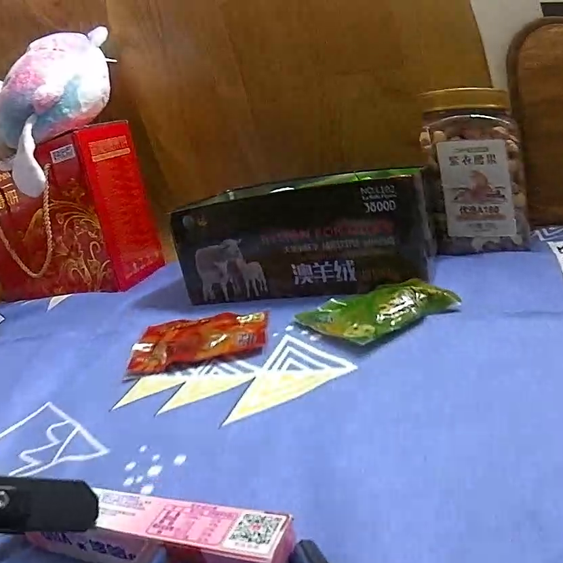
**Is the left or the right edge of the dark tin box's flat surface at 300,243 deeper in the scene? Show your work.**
Normal (right, down, forward): x=-0.35, y=0.29, z=-0.89
Result: Left

